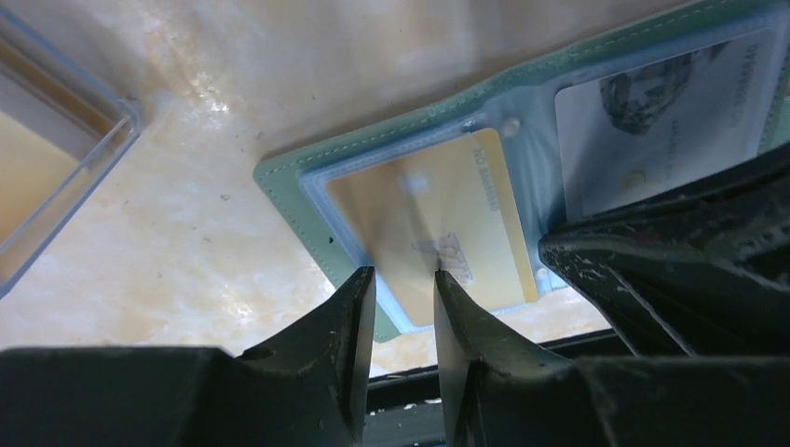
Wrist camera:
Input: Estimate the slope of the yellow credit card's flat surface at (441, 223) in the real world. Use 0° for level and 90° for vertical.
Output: 1°
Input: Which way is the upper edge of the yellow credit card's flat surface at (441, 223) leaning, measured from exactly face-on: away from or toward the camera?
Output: toward
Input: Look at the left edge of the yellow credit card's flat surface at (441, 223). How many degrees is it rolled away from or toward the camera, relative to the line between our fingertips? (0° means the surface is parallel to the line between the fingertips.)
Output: toward by 3°
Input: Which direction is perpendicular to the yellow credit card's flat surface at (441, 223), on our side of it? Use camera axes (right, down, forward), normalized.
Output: x=0.04, y=0.65, z=-0.76
